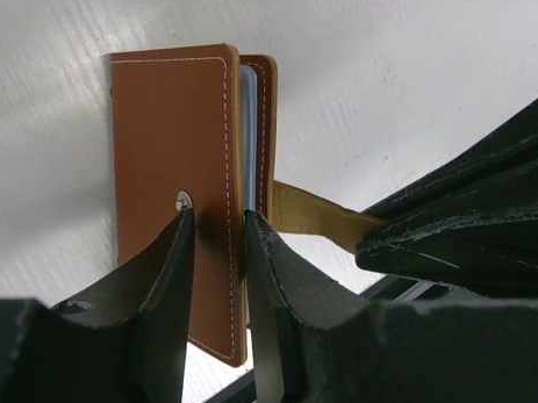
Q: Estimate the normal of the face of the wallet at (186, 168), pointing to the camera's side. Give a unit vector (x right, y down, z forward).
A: x=-0.70, y=0.18, z=-0.69
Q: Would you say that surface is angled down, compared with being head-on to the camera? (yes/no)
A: Yes
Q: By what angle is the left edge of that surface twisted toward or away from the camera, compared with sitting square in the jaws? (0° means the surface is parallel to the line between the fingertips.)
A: Away by 49°
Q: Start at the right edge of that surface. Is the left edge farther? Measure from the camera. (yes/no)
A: Yes
